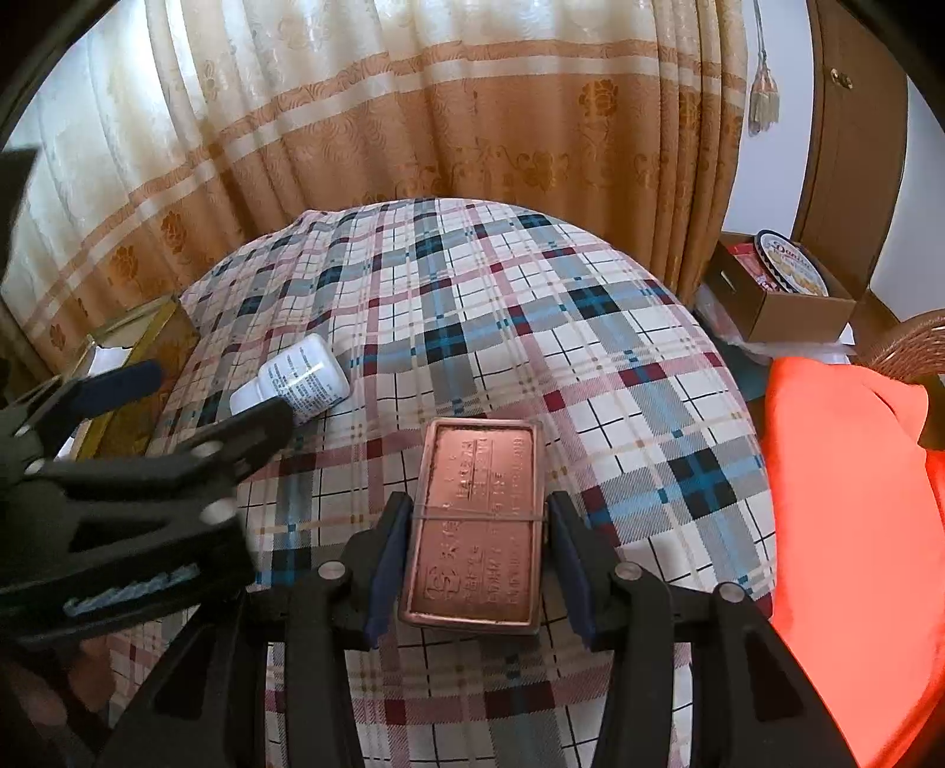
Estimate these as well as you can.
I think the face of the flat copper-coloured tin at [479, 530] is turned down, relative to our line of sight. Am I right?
no
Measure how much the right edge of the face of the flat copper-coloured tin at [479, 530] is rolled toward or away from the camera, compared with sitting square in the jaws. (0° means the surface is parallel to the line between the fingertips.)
6 degrees toward
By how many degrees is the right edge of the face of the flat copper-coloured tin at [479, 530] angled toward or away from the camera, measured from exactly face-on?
5 degrees toward
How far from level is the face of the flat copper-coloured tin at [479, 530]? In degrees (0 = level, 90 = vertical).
7 degrees
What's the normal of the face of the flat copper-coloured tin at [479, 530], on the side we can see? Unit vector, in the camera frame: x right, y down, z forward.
(-0.11, -0.61, -0.78)
